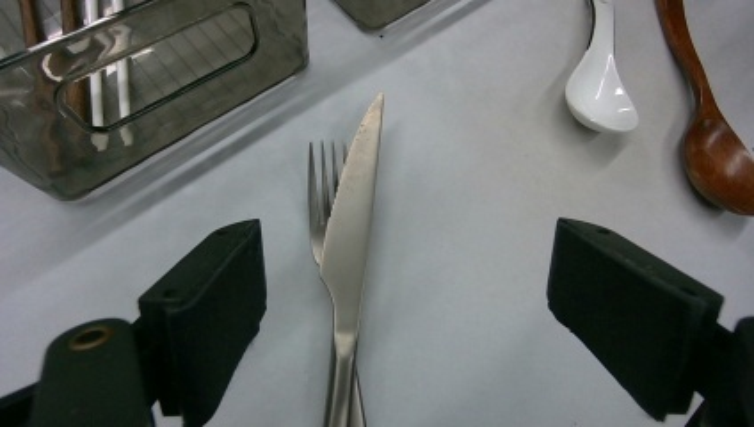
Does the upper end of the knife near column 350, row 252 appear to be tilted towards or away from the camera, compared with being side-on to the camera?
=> Away from the camera
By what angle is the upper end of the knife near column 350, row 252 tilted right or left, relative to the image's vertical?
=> Right by 6 deg
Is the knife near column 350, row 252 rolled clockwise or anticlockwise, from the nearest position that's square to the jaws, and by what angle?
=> Clockwise by 6 deg
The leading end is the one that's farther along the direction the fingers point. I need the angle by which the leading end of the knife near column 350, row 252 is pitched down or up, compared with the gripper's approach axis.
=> Up by 57 deg
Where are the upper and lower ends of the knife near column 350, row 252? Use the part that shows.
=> column 367, row 93 and column 333, row 426
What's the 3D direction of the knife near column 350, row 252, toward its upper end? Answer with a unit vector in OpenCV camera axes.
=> (0.08, -0.96, 0.26)
